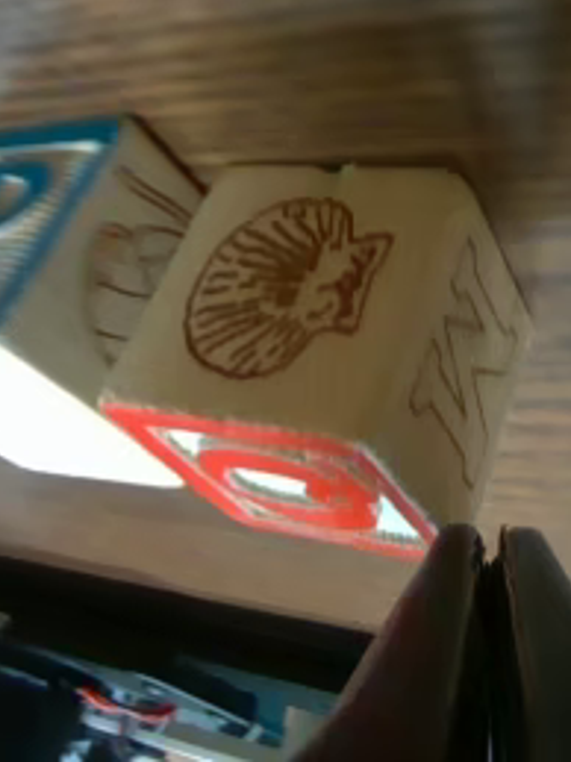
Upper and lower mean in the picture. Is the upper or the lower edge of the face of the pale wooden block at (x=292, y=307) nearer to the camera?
The lower edge
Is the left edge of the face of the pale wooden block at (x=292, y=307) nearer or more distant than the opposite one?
More distant
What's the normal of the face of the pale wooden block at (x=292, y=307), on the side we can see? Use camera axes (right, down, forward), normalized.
x=-0.38, y=-0.52, z=-0.76
